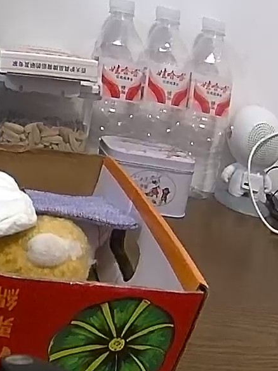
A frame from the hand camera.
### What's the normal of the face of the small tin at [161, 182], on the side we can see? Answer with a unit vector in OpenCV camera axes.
x=0.30, y=0.28, z=-0.91

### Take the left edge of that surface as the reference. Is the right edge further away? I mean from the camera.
yep

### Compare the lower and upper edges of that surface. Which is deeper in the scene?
the lower edge

